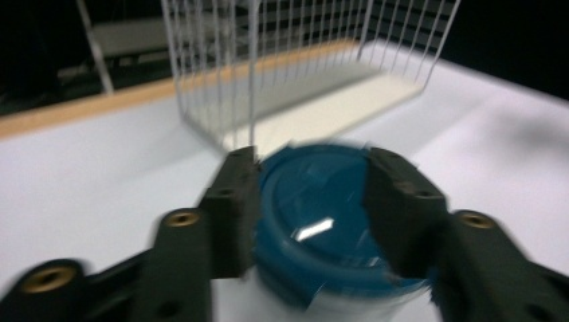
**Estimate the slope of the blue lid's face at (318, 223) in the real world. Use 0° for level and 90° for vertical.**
2°

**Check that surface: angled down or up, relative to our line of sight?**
Up

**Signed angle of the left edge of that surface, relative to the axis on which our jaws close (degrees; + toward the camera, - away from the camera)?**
3

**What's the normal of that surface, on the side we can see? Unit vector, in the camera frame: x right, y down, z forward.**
[0.05, -0.78, -0.63]

